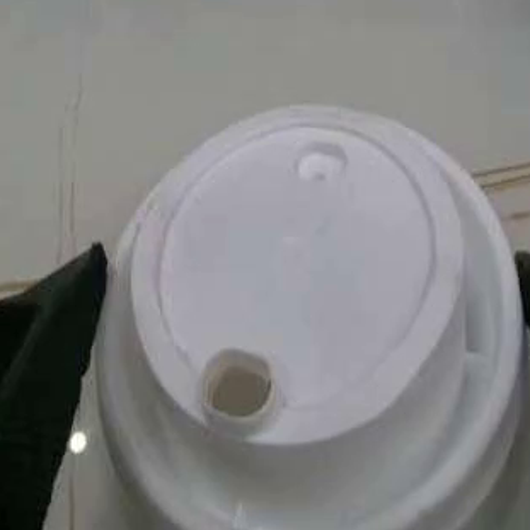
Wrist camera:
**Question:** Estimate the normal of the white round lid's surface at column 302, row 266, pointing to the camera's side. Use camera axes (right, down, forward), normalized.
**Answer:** x=-0.15, y=-0.61, z=-0.78

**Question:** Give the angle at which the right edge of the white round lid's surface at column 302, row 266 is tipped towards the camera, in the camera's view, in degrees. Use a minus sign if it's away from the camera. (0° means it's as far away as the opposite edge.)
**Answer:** 7

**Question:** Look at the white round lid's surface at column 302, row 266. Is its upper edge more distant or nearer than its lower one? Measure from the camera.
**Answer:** more distant

